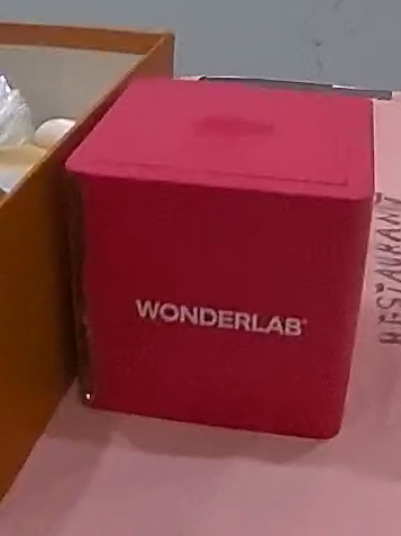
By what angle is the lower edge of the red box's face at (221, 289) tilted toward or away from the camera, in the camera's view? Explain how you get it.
Normal (right, down, forward): x=-0.18, y=0.52, z=-0.84
Result: 33° away from the camera.
